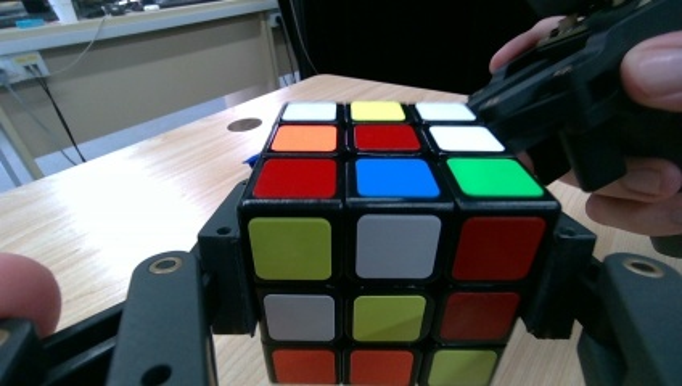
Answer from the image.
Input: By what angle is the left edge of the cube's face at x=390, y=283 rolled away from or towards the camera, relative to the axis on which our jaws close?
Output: 0 degrees
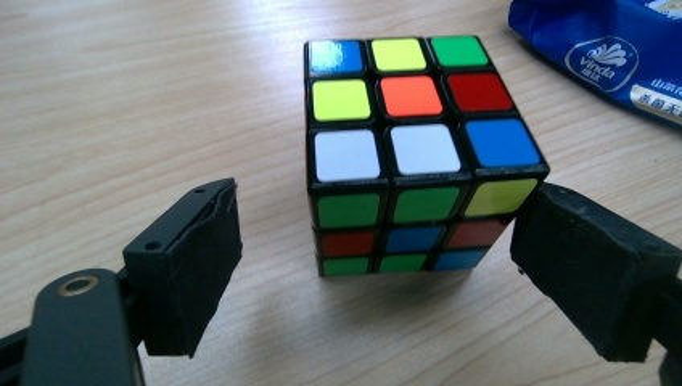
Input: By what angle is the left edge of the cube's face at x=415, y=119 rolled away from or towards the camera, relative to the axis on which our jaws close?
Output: 0 degrees
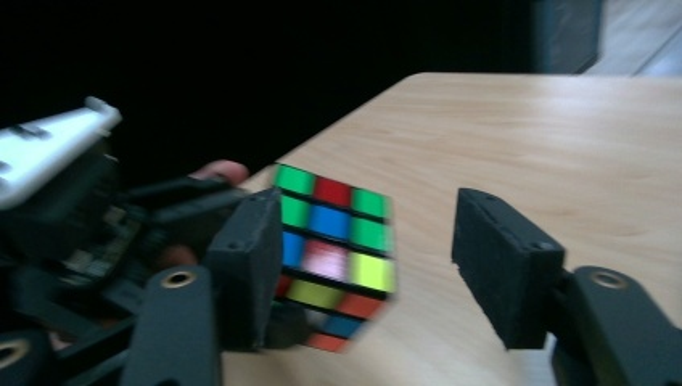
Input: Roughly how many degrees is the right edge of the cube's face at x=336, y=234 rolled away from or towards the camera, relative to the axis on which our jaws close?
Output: 14 degrees away
